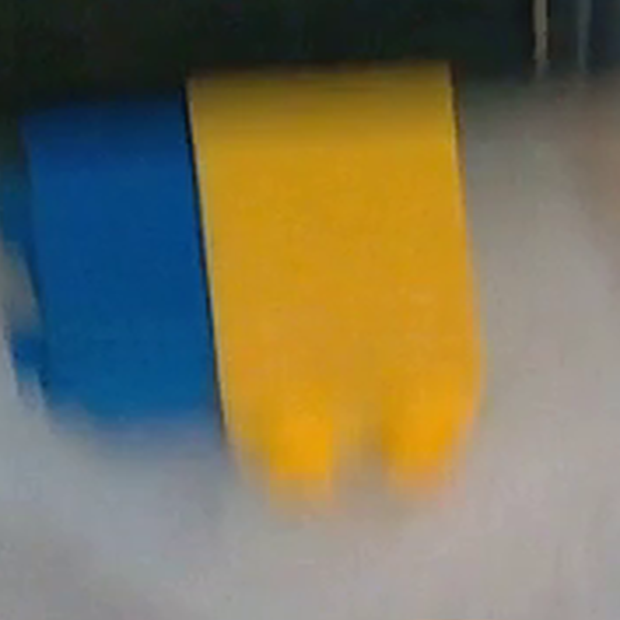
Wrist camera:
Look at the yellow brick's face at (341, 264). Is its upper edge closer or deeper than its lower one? deeper
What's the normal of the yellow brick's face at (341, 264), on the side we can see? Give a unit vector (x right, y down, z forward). x=-0.03, y=-0.27, z=-0.96
